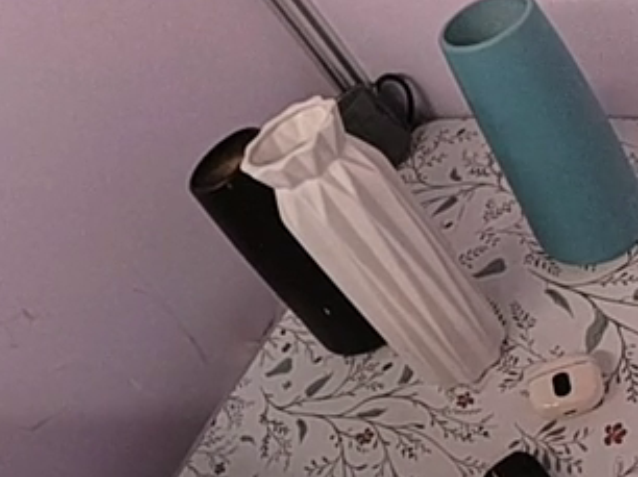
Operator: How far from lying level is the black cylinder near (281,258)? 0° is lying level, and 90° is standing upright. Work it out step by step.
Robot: Ends: upper (196,160); lower (364,358)
Axis, lower to upper (right, down, forward): [-0.54, -0.70, -0.47]
Up: [-0.56, -0.65, -0.51]
Result: 86 degrees
